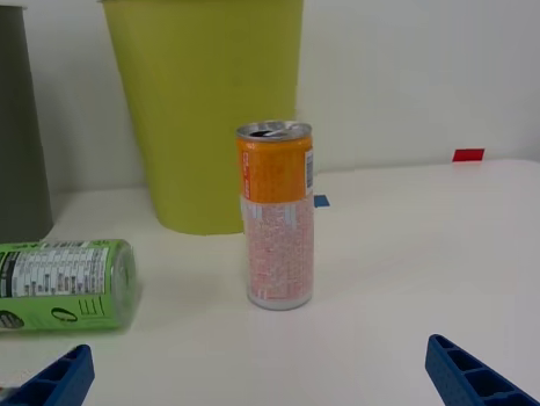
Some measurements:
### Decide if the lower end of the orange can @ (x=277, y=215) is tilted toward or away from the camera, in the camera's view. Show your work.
Ends: lower (x=285, y=309); upper (x=269, y=121)
Axis, upper to lower (right, down, forward): (0.08, 0.92, 0.39)
Result: away from the camera

